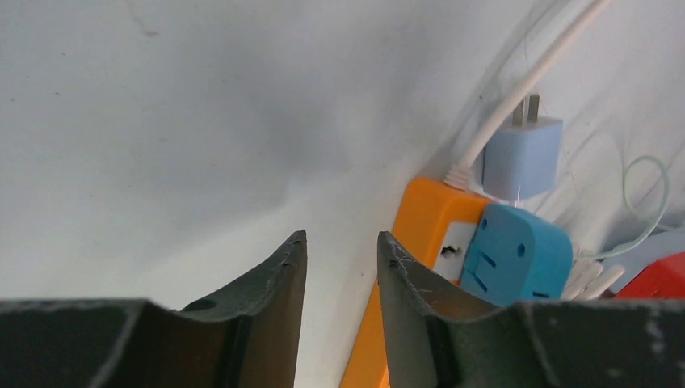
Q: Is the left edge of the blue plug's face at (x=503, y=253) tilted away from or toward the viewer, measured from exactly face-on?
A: away
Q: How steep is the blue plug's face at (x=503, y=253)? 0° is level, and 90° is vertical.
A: 76 degrees
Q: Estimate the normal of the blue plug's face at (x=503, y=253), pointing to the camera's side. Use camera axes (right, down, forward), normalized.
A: (-0.95, -0.16, -0.27)
